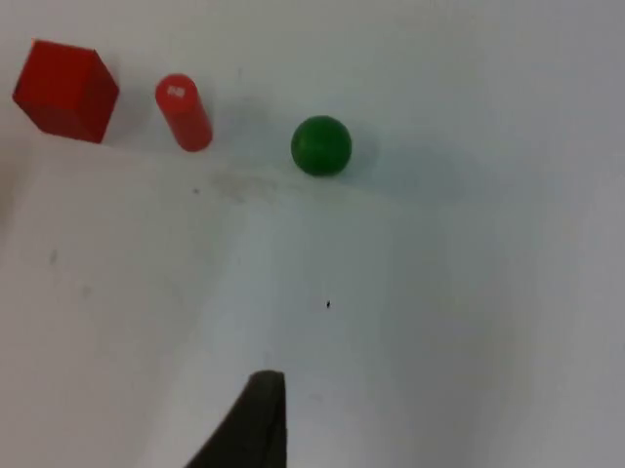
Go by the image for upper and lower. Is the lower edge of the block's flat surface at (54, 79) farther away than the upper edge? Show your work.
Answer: Normal (right, down, forward): (-0.01, -0.31, -0.95)
Result: No
